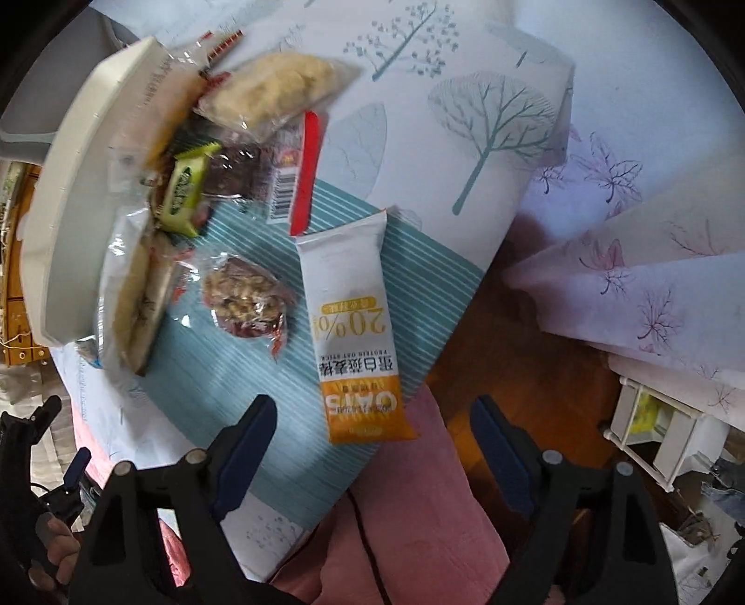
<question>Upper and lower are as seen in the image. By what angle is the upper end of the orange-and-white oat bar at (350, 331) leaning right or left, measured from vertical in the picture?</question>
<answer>left by 7°</answer>
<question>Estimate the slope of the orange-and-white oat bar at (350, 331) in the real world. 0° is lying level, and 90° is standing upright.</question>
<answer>4°</answer>
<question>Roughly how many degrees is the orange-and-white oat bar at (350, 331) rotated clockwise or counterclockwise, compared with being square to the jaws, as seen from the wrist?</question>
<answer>counterclockwise by 8°</answer>
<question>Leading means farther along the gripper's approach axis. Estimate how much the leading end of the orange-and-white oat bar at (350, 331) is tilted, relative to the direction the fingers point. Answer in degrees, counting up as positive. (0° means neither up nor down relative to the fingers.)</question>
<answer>74</answer>
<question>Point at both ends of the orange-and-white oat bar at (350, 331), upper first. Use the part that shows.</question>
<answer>(337, 215) and (366, 446)</answer>
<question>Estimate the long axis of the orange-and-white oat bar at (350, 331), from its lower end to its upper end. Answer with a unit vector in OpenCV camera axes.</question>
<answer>x=-0.12, y=-0.99, z=0.08</answer>
